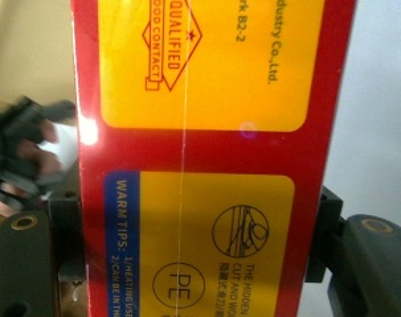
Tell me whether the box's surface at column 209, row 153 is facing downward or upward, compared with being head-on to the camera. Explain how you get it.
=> Normal (right, down, forward): [0.12, 0.27, -0.96]
Result: Down
